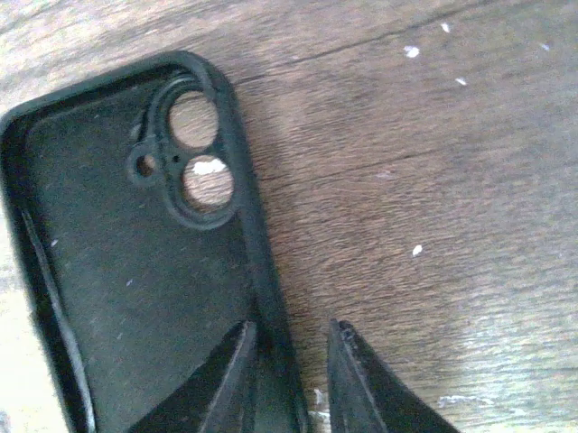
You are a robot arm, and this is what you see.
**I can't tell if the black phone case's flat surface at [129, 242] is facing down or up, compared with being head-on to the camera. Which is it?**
Down

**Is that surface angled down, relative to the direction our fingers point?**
Nope

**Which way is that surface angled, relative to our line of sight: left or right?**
Left

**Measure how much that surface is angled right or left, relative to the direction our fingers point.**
Left by 11°

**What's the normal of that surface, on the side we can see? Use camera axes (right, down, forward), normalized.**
[-0.20, 0.11, -0.97]

